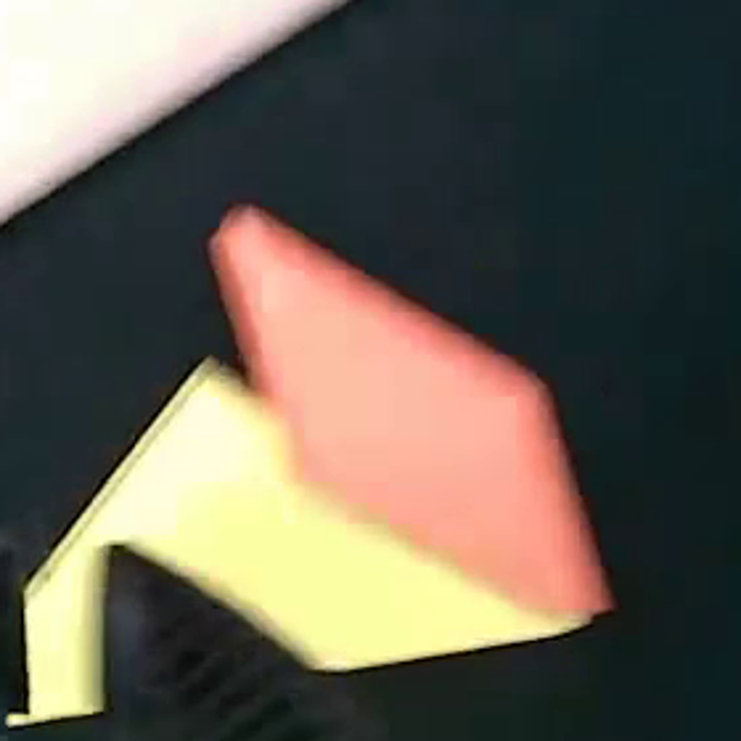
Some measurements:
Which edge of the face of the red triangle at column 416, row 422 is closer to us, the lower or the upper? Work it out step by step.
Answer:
Normal (right, down, forward): x=0.28, y=0.29, z=-0.91
Result: upper
